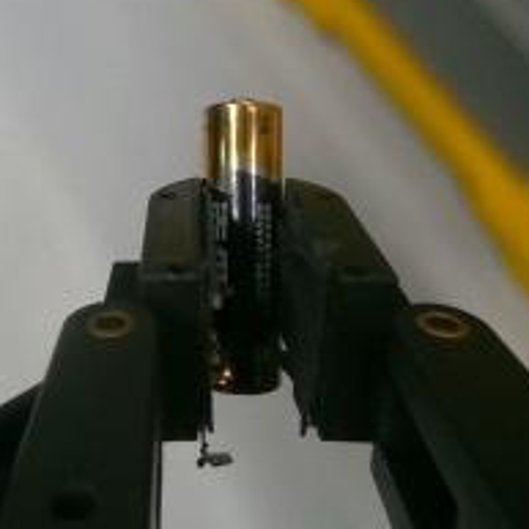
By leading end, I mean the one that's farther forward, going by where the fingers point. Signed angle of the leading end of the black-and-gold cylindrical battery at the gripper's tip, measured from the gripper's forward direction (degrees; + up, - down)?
75
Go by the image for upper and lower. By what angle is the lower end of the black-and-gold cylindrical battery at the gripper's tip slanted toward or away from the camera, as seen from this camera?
away from the camera by 8°
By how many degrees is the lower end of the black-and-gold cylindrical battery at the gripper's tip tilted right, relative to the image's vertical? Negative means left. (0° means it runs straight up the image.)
1
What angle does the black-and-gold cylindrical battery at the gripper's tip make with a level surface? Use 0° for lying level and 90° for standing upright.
18°
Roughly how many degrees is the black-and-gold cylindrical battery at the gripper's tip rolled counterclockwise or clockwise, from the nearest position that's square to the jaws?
counterclockwise by 2°
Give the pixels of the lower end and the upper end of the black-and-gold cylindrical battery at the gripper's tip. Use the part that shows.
248,393 and 241,99
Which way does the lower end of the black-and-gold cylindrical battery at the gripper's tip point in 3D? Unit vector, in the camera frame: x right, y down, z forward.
x=0.01, y=0.99, z=0.16
